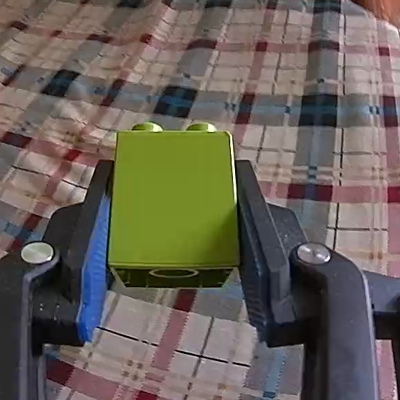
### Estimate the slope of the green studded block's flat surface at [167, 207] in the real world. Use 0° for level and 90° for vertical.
17°.

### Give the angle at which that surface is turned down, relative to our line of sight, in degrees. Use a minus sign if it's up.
-18

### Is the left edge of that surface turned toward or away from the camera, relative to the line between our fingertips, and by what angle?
2° away from the camera.

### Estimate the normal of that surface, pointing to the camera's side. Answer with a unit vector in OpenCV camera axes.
[0.02, -0.32, -0.95]

